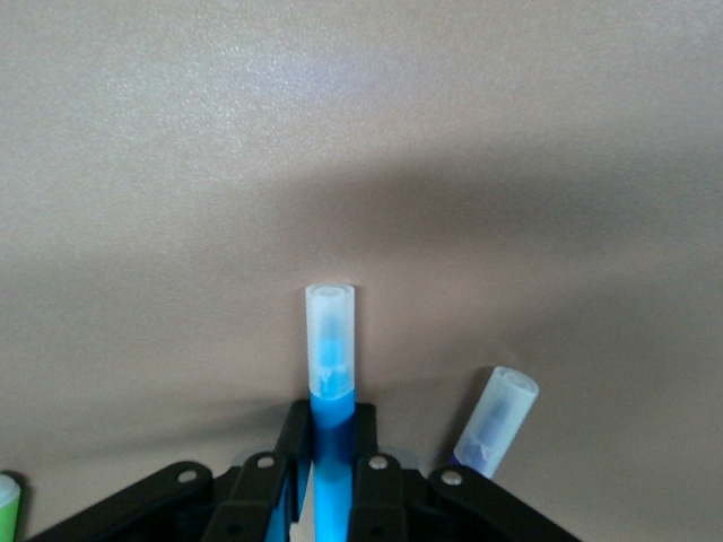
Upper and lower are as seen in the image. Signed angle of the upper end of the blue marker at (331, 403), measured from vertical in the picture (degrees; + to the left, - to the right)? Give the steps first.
Ends: upper (329, 283); lower (334, 541)
Result: 1
